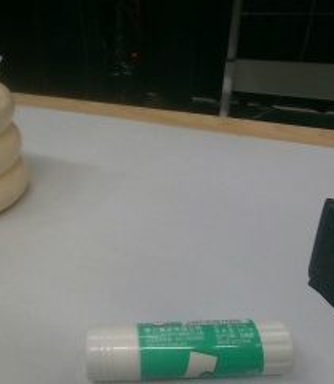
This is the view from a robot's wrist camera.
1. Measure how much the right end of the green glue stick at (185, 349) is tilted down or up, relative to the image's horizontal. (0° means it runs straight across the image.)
Up by 1 degree
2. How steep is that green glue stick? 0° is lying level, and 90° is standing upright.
0 degrees
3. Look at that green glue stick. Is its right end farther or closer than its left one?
Farther
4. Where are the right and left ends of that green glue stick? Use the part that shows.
(293, 347) and (86, 351)
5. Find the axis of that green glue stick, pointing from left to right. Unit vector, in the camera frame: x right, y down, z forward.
x=0.99, y=-0.04, z=0.12
